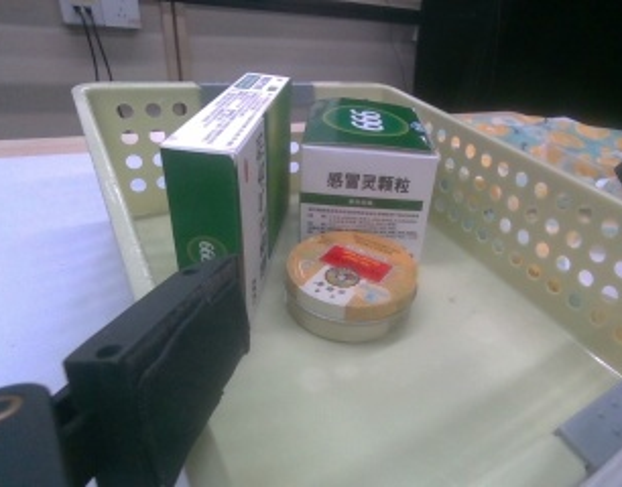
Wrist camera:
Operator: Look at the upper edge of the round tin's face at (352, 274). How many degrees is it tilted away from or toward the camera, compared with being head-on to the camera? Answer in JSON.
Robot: {"direction": "away", "degrees": 51}
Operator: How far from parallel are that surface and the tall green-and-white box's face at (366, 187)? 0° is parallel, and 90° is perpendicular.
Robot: 88 degrees
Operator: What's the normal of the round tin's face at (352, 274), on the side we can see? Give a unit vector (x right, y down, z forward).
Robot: [0.03, -0.82, -0.57]
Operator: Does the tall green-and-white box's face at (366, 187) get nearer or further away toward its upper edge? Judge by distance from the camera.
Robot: Nearer
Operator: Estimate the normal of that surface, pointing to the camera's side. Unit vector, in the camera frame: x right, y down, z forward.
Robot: [-0.03, 0.54, -0.84]
